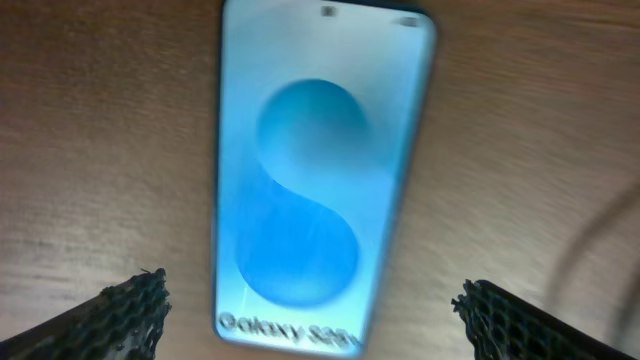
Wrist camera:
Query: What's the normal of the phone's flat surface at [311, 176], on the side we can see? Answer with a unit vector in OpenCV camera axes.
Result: (-0.05, 0.33, -0.94)
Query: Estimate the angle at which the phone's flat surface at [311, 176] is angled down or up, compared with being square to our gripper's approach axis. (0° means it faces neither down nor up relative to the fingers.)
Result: 7° up
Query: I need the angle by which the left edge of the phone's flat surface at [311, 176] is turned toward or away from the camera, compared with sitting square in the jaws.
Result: 3° away
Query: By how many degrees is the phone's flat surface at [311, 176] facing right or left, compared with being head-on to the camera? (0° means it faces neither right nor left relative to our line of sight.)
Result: 5° left
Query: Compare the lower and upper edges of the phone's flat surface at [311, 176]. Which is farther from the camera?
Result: lower
